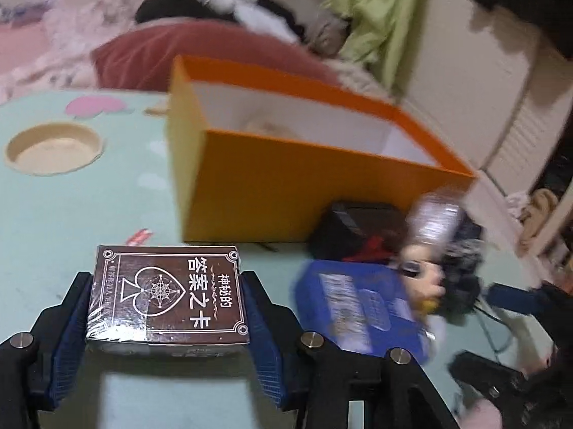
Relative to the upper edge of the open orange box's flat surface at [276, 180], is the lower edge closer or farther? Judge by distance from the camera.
Farther
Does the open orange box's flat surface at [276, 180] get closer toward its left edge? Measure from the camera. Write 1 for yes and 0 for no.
1
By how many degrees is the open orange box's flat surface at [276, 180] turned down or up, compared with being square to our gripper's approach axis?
Down by 24°
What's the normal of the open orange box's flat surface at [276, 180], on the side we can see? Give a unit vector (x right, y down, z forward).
[0.32, 0.67, -0.68]
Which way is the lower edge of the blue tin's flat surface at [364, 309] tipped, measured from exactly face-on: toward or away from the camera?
Toward
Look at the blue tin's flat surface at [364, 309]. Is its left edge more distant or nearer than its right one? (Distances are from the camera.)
Nearer
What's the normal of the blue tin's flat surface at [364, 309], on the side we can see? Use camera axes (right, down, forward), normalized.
[0.36, -0.72, -0.60]
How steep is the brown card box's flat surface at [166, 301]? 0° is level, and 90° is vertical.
8°
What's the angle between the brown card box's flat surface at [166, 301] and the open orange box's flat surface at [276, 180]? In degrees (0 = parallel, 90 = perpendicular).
84°
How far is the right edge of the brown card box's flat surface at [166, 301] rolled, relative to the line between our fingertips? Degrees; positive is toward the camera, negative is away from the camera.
1
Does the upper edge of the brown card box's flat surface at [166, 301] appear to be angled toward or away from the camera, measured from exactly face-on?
Away
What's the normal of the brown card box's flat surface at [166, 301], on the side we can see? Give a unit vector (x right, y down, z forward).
[0.27, -0.68, -0.69]
